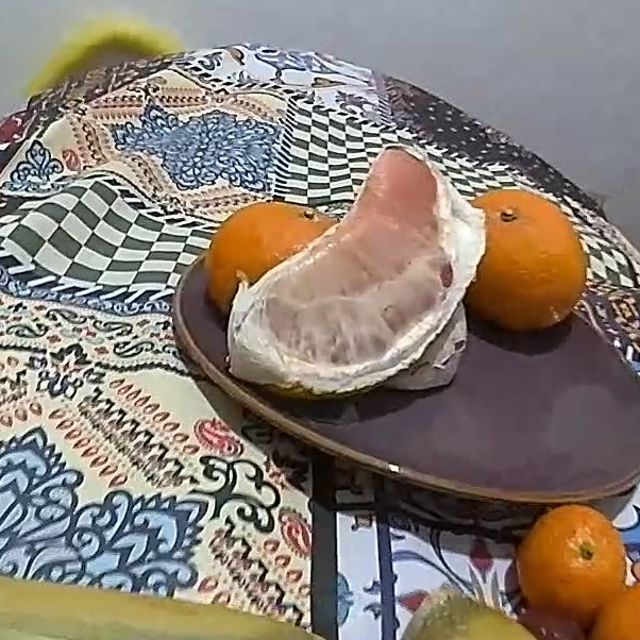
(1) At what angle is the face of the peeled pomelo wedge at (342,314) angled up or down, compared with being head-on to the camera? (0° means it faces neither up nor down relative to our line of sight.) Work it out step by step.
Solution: Normal (right, down, forward): [0.40, -0.23, -0.89]
Result: up by 15 degrees
